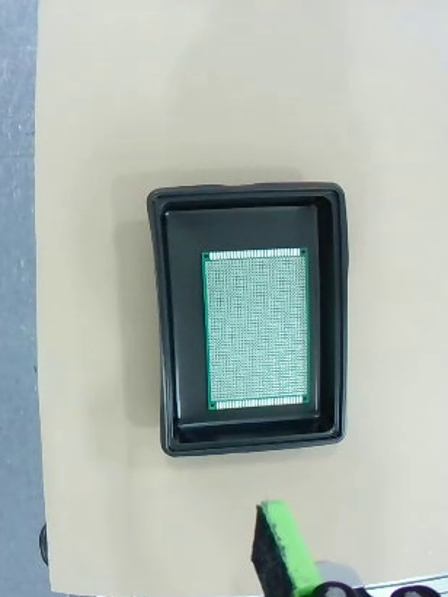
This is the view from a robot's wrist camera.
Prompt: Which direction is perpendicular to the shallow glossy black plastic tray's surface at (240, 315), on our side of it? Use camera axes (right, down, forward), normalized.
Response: [0.15, 0.11, -0.98]

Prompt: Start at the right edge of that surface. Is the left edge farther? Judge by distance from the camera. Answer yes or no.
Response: No

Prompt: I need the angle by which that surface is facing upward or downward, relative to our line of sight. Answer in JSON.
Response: {"direction": "down", "degrees": 8}

